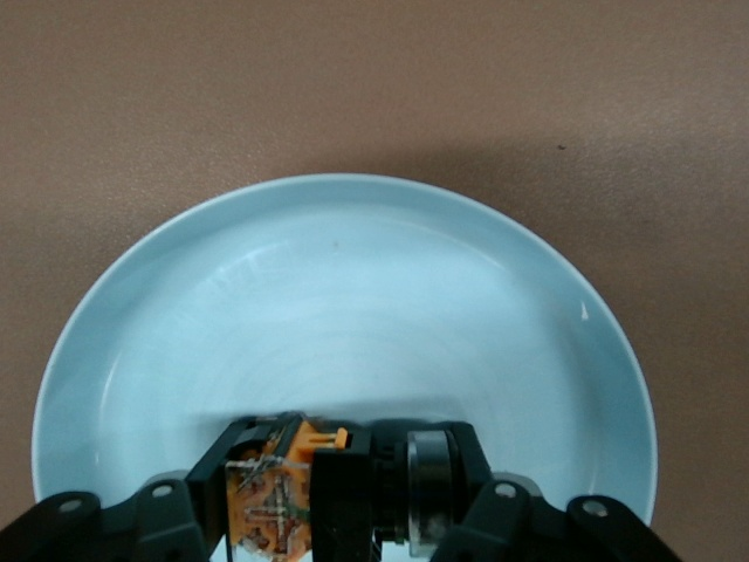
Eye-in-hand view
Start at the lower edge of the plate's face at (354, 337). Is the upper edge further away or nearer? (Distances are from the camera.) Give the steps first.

Normal (right, down, forward): (-0.01, 0.20, -0.98)
Result: nearer

